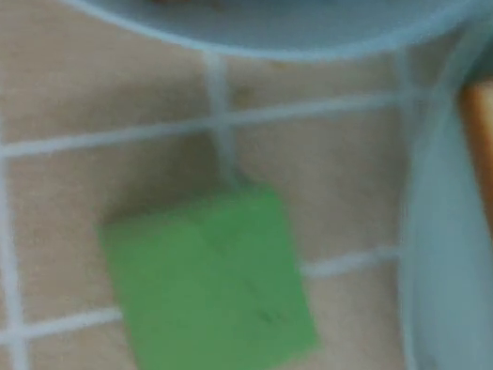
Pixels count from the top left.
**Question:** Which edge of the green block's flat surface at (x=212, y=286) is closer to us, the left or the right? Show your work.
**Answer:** Normal (right, down, forward): (0.19, 0.05, -0.98)
Result: left

